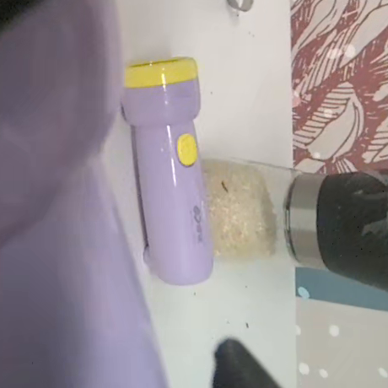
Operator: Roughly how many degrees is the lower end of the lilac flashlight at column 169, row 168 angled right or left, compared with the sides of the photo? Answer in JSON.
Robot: {"direction": "right", "degrees": 7}
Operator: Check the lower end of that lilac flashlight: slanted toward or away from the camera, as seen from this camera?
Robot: Away
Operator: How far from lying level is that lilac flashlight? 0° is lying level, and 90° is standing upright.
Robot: 2°
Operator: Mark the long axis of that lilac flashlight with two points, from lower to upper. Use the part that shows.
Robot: column 184, row 284 and column 155, row 60
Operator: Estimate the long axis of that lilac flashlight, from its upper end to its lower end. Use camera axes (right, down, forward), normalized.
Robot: (0.10, 0.94, 0.32)
